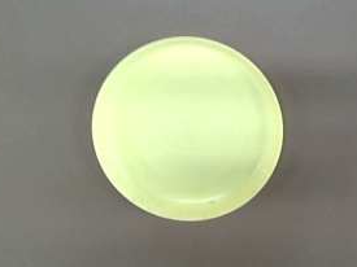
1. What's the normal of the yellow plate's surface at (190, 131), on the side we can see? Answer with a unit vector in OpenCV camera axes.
(-0.10, 0.28, -0.95)
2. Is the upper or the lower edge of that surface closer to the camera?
Upper.
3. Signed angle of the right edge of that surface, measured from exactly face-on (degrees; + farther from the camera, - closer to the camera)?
-5
